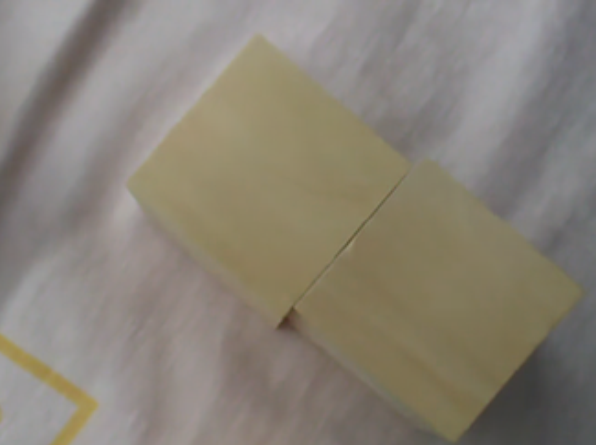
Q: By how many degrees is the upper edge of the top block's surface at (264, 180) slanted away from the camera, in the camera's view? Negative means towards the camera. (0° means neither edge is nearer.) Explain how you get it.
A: Normal (right, down, forward): x=0.04, y=-0.18, z=-0.98
Result: 13
